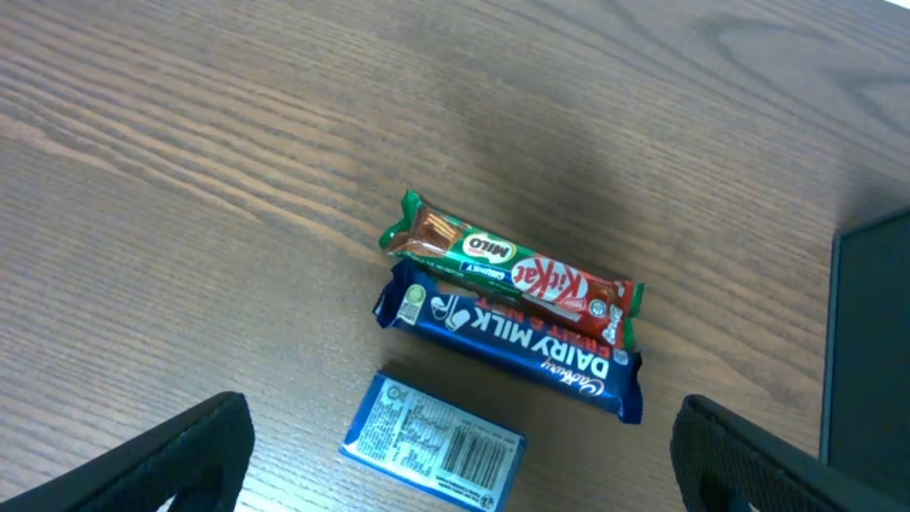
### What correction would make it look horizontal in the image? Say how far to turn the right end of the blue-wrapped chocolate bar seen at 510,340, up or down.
turn it up by 22°

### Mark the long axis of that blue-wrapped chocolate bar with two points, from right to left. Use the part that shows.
649,397 and 384,288

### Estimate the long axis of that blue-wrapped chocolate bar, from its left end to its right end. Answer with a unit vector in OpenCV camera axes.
x=0.92, y=0.38, z=0.00

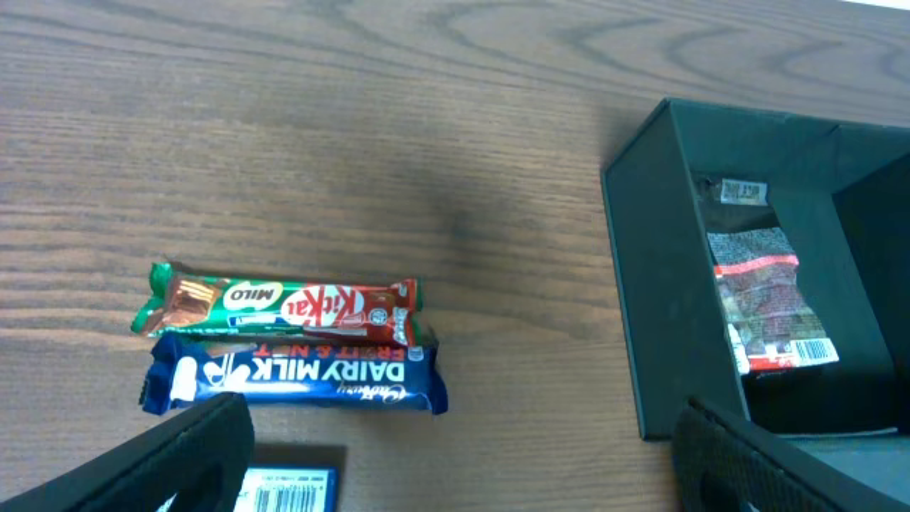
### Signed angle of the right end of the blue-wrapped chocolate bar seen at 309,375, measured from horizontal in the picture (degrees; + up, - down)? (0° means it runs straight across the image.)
-4

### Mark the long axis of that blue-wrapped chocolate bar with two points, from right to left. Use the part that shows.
448,385 and 147,364

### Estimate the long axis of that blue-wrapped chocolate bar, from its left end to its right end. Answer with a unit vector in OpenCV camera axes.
x=0.98, y=0.11, z=0.16

